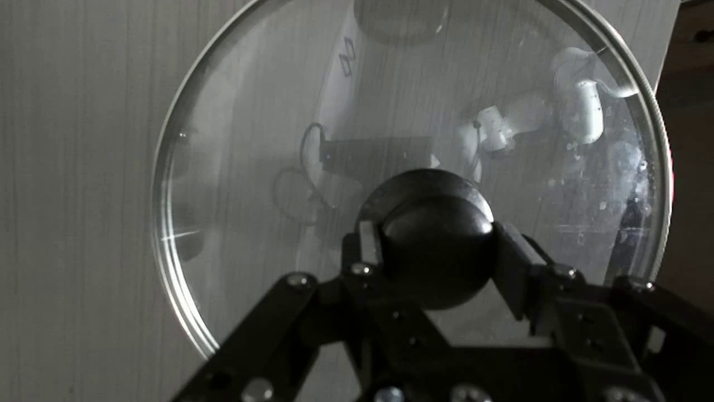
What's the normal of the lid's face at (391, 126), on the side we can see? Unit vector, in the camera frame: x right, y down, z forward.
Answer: [0.03, 0.21, -0.98]
